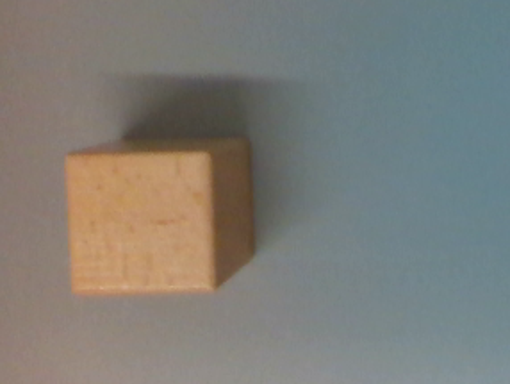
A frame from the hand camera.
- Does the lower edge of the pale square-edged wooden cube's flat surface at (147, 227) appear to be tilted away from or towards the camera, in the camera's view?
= away
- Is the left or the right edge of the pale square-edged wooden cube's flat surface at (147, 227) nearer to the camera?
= right
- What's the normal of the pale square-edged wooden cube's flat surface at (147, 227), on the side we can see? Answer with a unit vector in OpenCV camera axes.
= x=-0.26, y=0.12, z=-0.96
